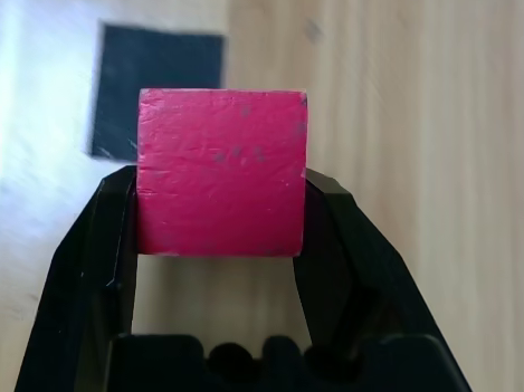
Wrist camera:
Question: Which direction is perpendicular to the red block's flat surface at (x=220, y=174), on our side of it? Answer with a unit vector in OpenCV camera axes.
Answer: [0.17, 0.14, -0.97]

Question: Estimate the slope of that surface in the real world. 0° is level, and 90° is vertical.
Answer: 11 degrees

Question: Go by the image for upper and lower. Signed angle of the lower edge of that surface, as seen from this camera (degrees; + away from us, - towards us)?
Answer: 5

